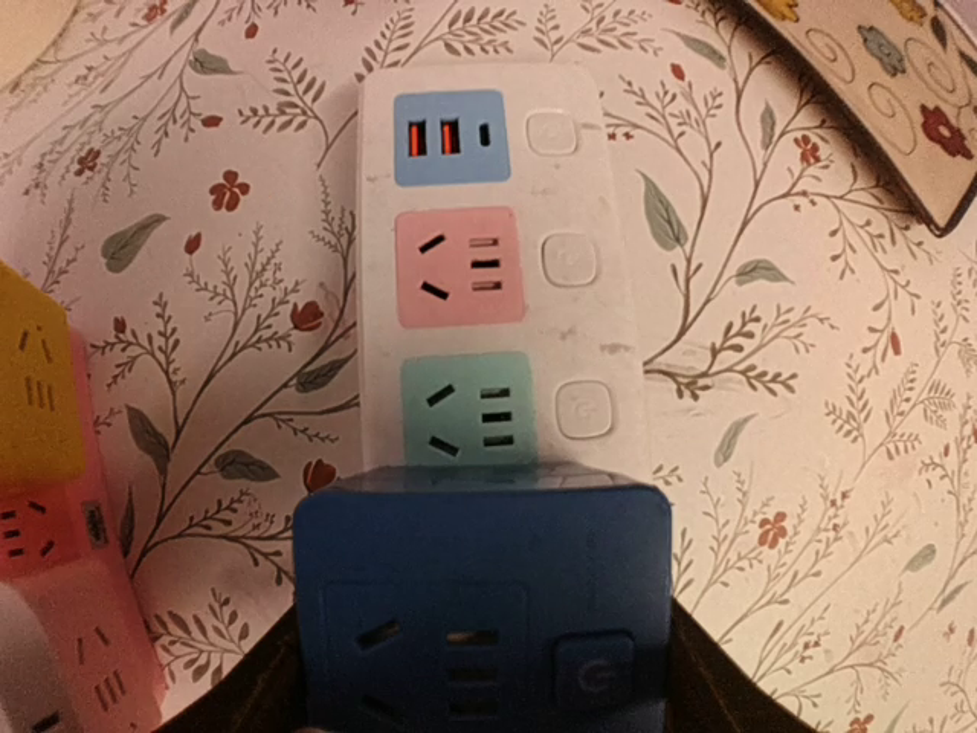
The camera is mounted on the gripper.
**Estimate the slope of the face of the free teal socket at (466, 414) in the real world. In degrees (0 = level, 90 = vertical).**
1 degree

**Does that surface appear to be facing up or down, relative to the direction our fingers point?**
up

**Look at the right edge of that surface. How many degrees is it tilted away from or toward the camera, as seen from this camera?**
0 degrees

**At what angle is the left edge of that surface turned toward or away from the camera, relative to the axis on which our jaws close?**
toward by 2 degrees

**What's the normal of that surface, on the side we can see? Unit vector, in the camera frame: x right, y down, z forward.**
[0.04, -0.13, -0.99]

